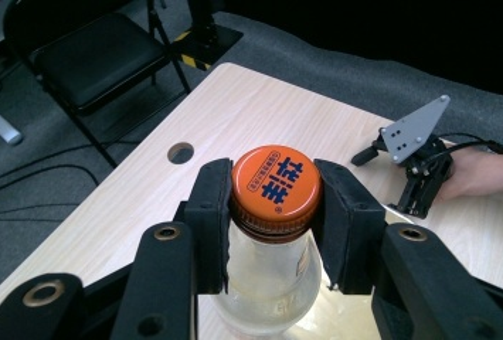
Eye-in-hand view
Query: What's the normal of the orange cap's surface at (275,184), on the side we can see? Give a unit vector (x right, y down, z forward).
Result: (0.00, -0.60, -0.80)
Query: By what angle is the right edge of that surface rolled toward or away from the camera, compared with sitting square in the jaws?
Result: 1 degree toward the camera
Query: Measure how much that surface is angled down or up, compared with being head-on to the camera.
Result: 34 degrees up
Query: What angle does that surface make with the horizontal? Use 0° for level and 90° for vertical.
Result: 7 degrees
